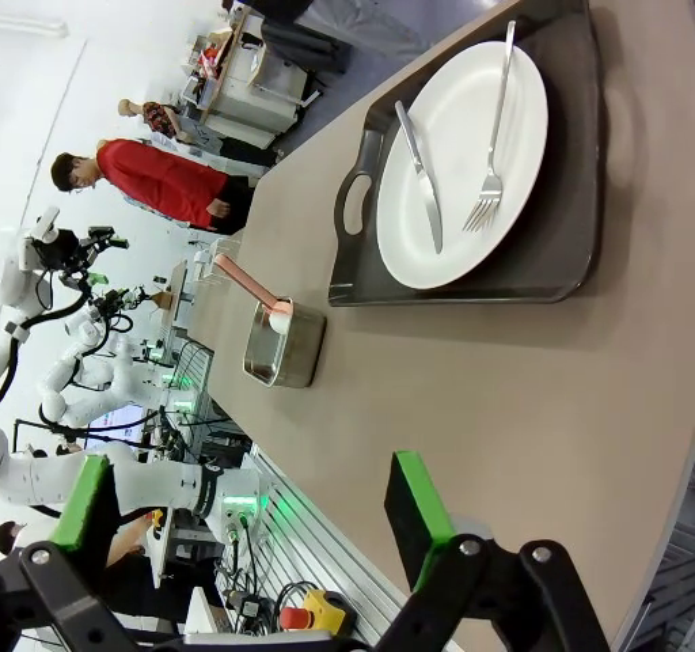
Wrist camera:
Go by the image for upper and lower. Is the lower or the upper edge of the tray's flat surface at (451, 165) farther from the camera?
the upper edge
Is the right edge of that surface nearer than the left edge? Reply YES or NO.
YES
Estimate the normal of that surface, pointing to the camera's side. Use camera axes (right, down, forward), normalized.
(-0.83, -0.22, -0.52)
